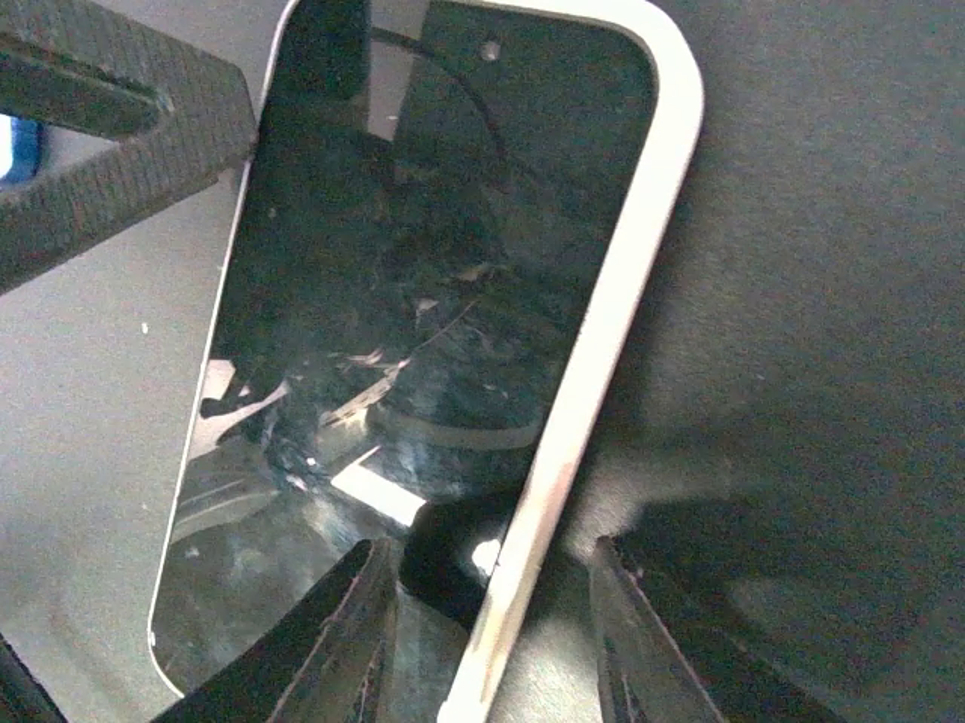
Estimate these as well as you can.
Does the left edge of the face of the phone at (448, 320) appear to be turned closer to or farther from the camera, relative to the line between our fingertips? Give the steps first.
Normal (right, down, forward): x=-0.45, y=0.06, z=-0.89
Line between the fingertips: x=1.00, y=-0.01, z=-0.01
Result: Farther from the camera
